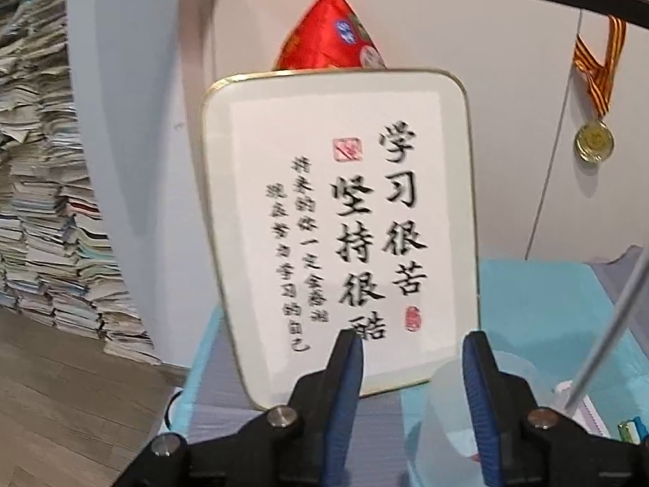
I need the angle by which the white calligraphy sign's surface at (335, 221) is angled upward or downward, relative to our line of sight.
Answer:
down by 5 deg
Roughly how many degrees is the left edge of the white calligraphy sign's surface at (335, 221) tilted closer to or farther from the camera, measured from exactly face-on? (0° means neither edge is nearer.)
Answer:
closer by 9 deg
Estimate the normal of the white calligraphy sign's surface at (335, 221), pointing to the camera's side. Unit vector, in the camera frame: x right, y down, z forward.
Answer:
(0.13, 0.15, -0.98)
